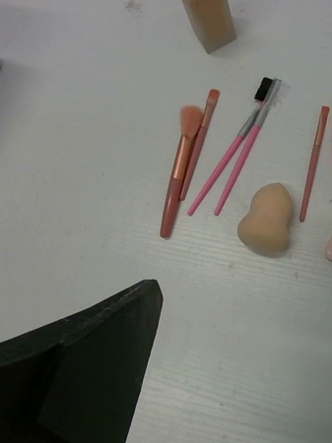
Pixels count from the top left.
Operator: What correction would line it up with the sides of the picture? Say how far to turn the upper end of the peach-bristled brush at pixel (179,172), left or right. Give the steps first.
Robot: Ends: upper (194,105); lower (164,237)
Result: turn it left by 13 deg
